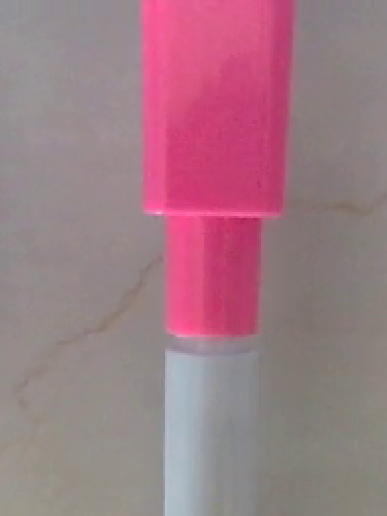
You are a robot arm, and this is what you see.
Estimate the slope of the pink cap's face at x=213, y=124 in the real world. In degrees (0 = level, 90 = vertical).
5 degrees.
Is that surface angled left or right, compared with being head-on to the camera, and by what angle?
1 degree left.
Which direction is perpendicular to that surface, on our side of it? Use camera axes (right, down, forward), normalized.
[-0.05, 0.08, -1.00]
